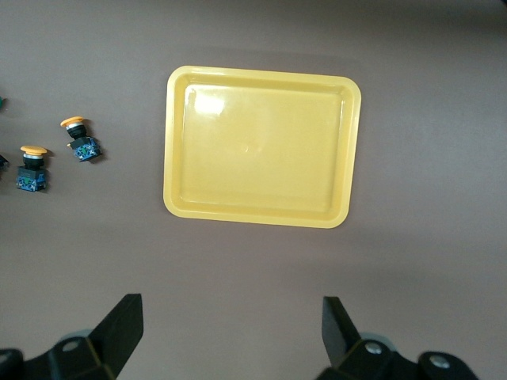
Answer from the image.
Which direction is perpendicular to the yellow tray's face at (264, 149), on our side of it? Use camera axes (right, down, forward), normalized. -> x=-0.03, y=0.13, z=-0.99
